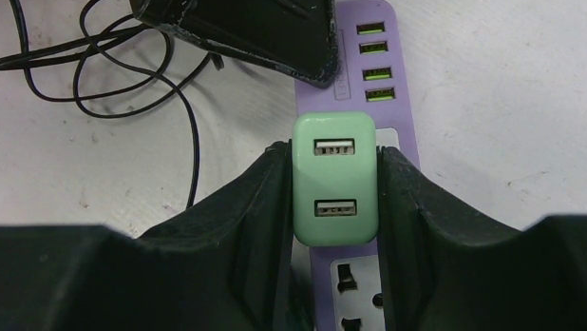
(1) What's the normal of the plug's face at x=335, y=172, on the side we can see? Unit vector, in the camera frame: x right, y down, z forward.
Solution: x=-0.11, y=-0.08, z=-0.99
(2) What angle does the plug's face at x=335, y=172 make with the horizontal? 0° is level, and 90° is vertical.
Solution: 2°
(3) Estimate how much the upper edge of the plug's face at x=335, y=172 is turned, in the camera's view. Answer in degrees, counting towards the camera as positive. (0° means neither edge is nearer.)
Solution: -4
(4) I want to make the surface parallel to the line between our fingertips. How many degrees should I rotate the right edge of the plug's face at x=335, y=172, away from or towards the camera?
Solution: 0°
